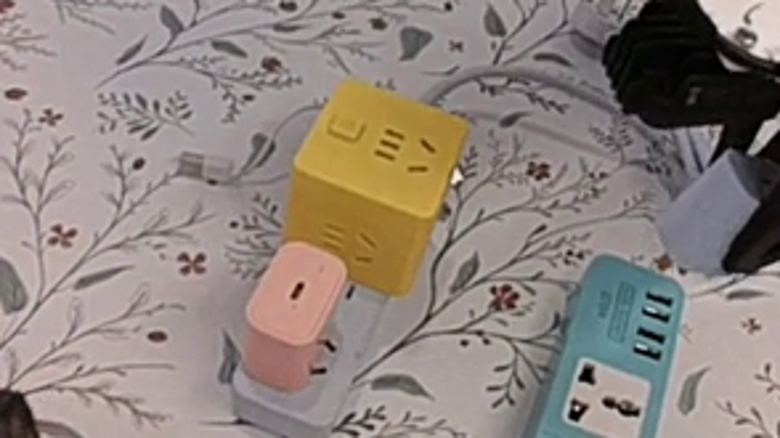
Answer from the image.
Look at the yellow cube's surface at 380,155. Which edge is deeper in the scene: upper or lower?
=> upper
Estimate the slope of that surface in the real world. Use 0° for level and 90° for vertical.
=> 1°
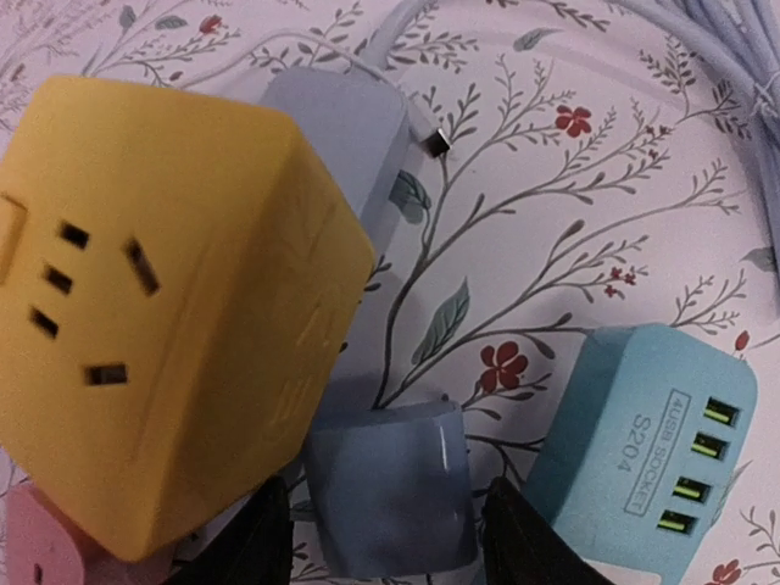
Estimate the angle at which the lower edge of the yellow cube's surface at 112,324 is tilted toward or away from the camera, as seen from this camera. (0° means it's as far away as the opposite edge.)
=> toward by 4°
